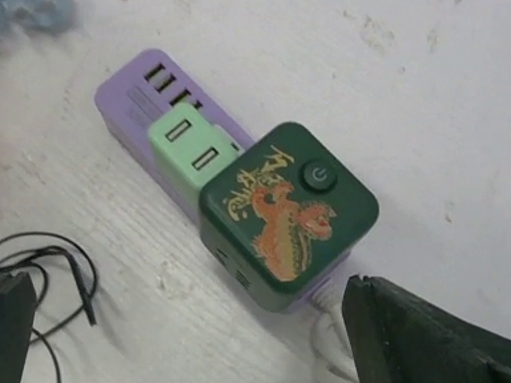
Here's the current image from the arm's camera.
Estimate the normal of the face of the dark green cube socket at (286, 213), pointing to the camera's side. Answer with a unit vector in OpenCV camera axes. x=0.07, y=-0.34, z=-0.94
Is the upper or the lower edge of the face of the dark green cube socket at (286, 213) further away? the upper edge
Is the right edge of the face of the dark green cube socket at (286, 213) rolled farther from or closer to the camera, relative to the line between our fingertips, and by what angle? 1 degree closer to the camera
